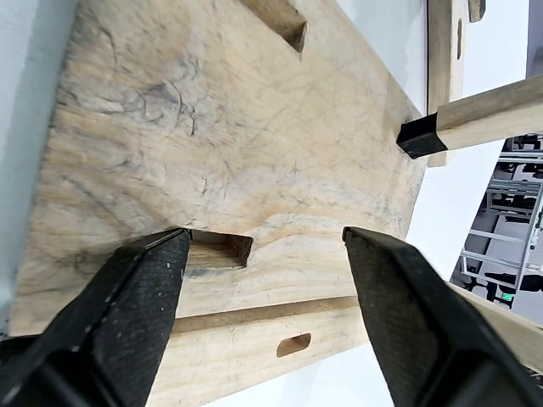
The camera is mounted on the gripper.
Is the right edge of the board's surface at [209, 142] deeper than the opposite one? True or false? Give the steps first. Normal (right, down, forward): x=0.61, y=0.18, z=-0.77
Result: True
